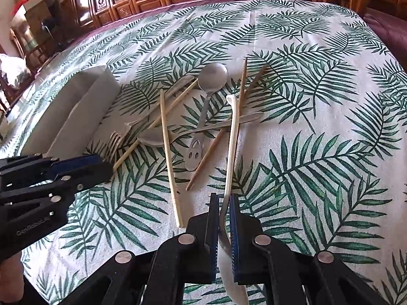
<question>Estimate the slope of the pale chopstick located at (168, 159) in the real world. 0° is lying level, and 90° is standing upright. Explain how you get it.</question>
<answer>Ends: lower (180, 228); upper (161, 89)
Axis, upper to lower (right, down, forward): x=0.21, y=0.81, z=-0.54
Up: x=-0.24, y=-0.53, z=-0.81
Result: 3°</answer>
